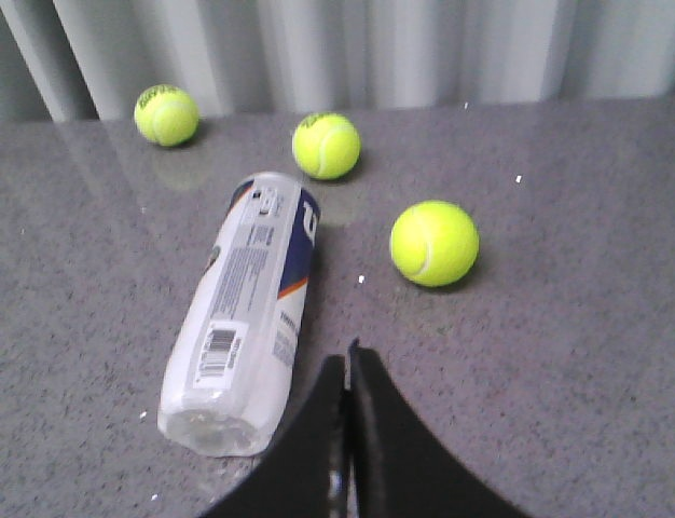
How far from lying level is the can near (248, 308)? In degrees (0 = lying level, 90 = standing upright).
2 degrees
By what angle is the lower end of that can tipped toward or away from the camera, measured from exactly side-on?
41 degrees toward the camera
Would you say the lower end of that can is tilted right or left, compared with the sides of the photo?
left
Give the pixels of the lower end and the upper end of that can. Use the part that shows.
(212, 456) and (280, 173)
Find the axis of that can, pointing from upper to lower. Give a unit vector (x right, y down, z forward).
(-0.06, 0.71, -0.71)
